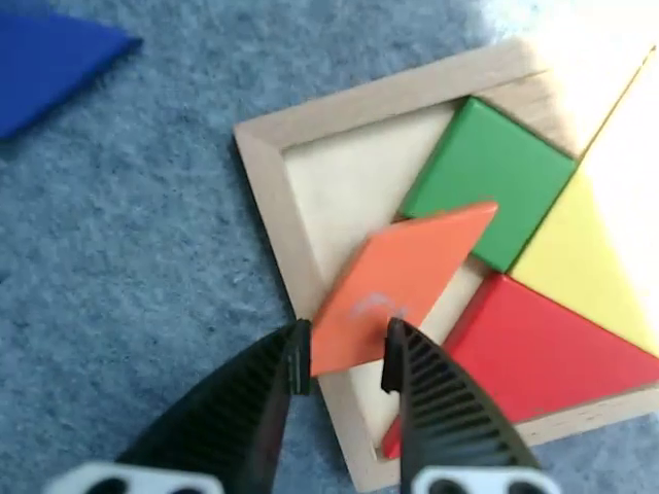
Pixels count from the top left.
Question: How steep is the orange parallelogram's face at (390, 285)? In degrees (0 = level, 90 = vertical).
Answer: 3°

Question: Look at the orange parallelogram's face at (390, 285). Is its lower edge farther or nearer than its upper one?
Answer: farther

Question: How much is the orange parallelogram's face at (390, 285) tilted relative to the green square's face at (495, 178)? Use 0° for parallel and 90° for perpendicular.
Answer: 4°

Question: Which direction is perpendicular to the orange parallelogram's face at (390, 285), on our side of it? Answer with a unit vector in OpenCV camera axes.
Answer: x=0.01, y=0.30, z=-0.95

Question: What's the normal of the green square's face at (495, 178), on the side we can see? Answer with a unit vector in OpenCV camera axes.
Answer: x=0.01, y=0.23, z=-0.97

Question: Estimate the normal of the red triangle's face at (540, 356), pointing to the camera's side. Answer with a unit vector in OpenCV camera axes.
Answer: x=0.02, y=0.26, z=-0.96

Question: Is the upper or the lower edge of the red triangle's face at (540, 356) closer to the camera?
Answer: the upper edge

